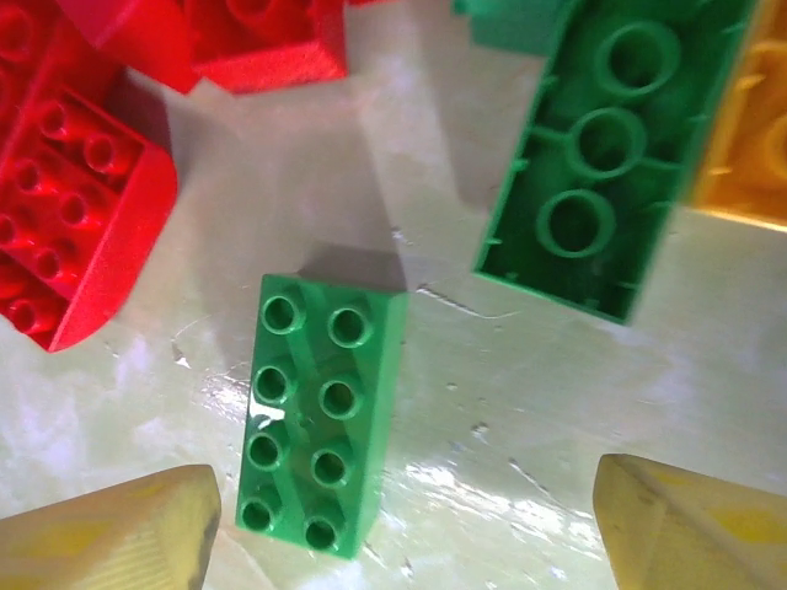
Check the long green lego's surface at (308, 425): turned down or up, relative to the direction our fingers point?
Up
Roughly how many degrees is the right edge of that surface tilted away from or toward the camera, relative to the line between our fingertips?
10° toward
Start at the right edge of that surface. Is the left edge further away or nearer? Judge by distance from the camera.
Further away
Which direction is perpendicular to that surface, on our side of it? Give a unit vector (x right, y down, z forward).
x=-0.19, y=0.03, z=-0.98
